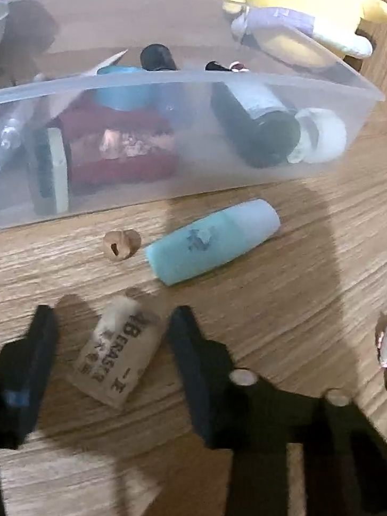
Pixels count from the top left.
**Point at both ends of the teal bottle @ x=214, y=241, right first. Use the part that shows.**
x=276, y=210 and x=151, y=270

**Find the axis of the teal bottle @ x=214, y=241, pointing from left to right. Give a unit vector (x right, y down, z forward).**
x=0.81, y=-0.38, z=0.45

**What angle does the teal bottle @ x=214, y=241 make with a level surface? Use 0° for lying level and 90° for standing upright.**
2°

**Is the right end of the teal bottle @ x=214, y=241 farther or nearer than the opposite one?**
farther

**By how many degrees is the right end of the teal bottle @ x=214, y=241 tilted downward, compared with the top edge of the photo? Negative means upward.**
-26

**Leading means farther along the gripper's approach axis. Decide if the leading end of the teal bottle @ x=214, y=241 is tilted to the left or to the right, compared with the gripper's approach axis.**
right

